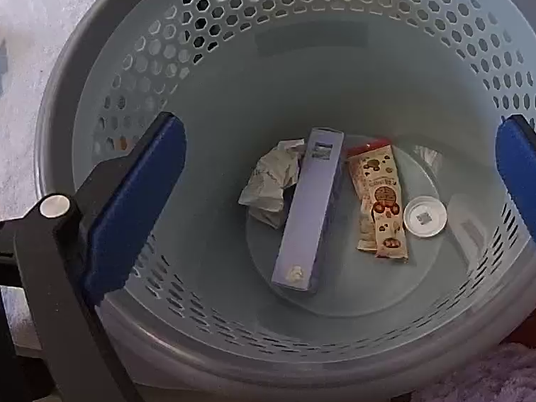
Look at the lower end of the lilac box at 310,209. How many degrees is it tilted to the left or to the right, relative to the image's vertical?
left by 13°
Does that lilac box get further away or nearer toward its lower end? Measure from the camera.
nearer
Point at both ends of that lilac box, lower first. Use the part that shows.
290,288 and 329,129
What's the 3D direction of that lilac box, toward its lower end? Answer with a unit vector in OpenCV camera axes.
[-0.27, 0.95, -0.19]
